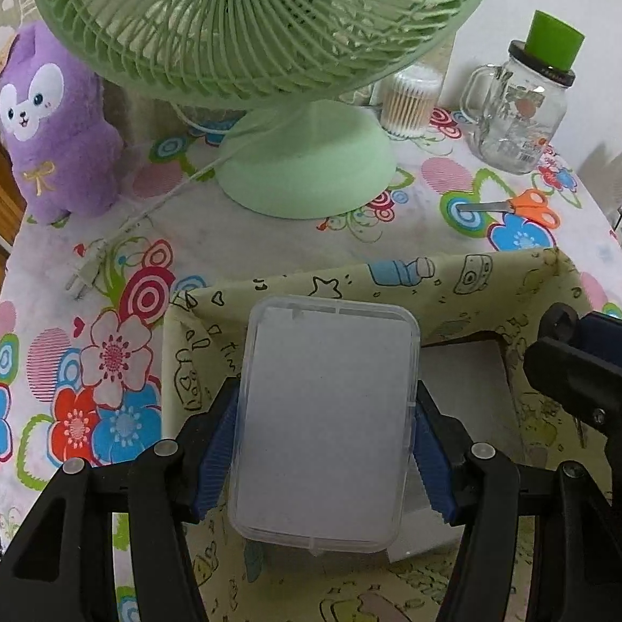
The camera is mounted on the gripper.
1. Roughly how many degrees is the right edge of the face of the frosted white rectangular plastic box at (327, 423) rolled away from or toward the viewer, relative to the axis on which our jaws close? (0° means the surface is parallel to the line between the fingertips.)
1 deg away
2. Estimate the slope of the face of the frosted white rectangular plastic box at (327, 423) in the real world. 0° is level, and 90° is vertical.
9 deg
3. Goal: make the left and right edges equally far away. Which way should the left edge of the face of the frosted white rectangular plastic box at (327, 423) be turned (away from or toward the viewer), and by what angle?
turn it 3 deg away from the viewer
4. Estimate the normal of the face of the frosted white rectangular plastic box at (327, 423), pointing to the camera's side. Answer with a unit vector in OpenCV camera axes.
x=0.00, y=-0.26, z=-0.97
